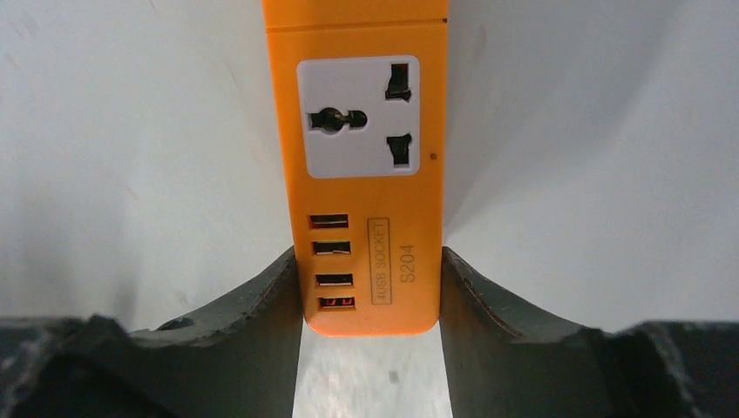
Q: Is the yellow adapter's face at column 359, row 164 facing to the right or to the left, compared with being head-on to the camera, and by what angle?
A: 3° left
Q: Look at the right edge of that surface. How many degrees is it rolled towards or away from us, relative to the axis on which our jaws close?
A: 1° towards
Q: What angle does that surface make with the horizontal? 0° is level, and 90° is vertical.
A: 1°
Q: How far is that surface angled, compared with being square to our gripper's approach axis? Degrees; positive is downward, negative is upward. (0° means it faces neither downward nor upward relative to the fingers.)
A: -28
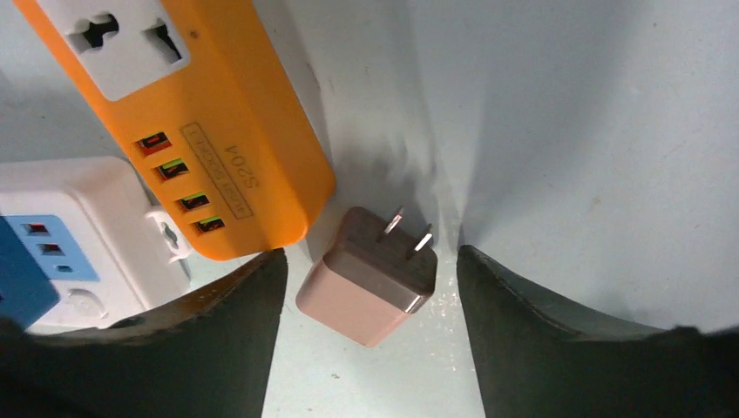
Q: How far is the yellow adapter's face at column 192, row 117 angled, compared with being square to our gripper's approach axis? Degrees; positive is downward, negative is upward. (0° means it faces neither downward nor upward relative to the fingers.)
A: -19
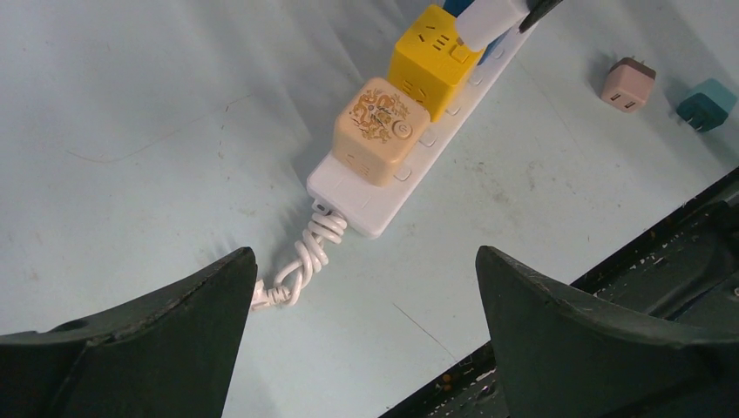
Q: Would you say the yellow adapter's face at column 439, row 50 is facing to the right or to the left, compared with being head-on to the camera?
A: Right
